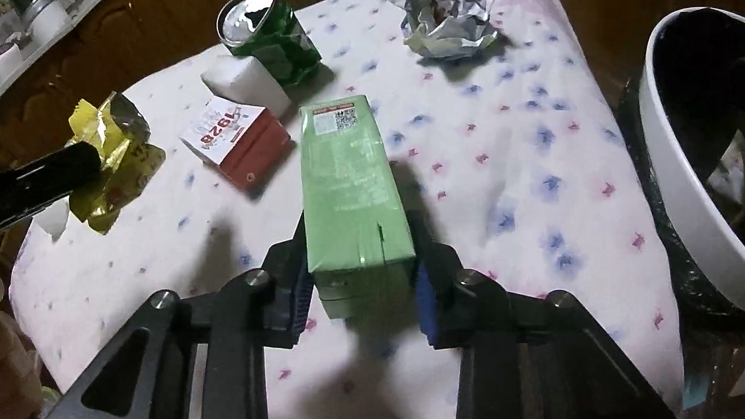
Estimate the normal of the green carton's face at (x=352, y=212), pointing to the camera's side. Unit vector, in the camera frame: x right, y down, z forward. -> x=-0.08, y=-0.60, z=-0.80
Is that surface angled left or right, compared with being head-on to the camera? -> Left.
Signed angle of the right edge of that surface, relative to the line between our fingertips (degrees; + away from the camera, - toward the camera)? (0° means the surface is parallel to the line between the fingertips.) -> -7
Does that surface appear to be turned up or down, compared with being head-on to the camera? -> Up.
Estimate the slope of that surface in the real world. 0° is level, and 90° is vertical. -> 16°.
